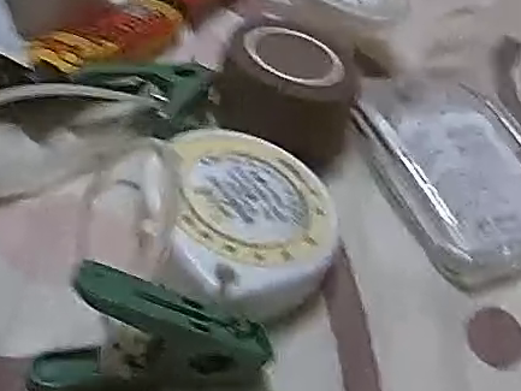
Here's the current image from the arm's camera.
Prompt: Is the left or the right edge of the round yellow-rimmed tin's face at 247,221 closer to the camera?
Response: left

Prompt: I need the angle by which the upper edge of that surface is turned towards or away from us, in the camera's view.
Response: 46 deg away

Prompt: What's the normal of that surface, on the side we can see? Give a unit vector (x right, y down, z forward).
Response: (0.31, -0.71, -0.63)

